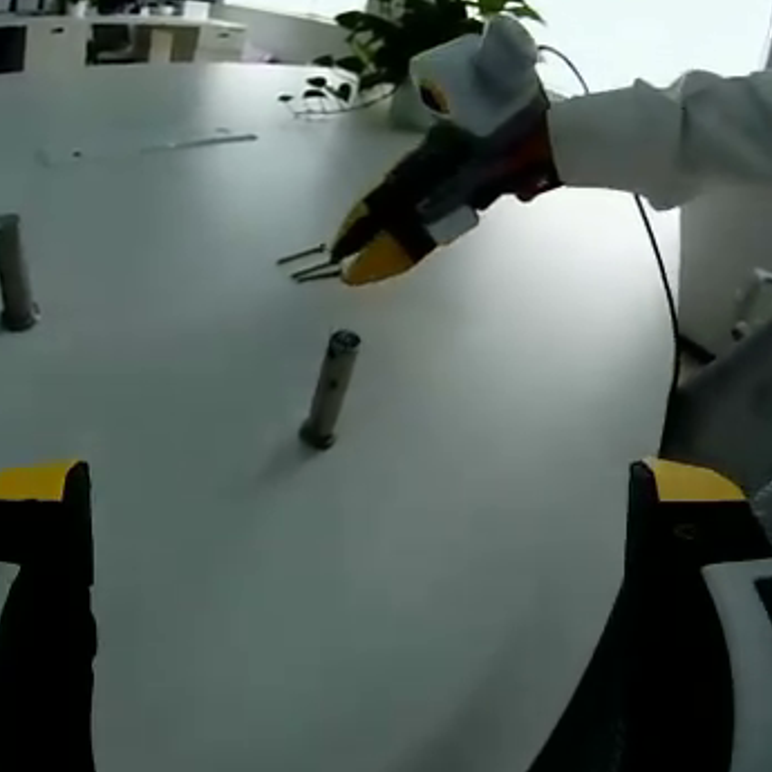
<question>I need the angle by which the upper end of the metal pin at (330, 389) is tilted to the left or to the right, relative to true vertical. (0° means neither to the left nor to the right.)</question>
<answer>0 degrees</answer>
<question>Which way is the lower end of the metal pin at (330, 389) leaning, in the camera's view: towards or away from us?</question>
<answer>away</answer>
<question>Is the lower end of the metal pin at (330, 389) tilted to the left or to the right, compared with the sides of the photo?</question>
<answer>left</answer>
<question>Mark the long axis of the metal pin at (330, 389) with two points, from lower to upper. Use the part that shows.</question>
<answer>(313, 447) and (348, 331)</answer>
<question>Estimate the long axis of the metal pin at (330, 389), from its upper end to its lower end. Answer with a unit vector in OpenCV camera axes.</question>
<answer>(-0.27, 0.70, 0.66)</answer>
